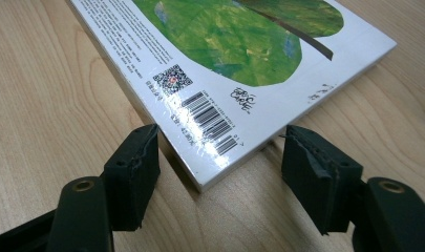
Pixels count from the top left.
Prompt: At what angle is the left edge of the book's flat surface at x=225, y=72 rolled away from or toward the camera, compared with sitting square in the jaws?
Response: away from the camera by 1°

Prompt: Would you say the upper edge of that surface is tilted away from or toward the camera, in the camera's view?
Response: away from the camera

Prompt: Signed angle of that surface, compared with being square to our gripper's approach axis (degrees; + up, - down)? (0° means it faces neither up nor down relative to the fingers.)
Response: 41

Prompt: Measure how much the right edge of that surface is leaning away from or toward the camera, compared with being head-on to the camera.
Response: away from the camera by 5°

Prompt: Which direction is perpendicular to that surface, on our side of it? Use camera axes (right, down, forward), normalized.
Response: x=0.03, y=-0.40, z=-0.92

